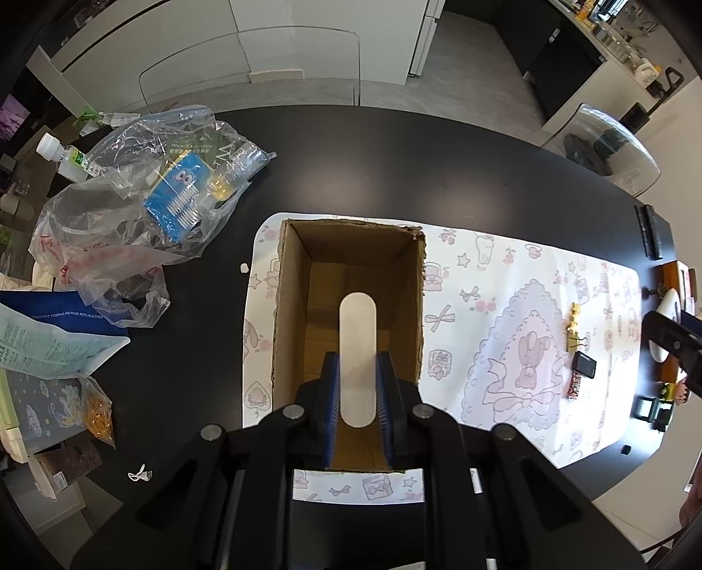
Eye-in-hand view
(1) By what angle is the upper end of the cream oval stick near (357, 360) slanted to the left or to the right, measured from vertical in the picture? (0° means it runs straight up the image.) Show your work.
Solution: Ends: upper (357, 292); lower (356, 427)
Result: 0 degrees
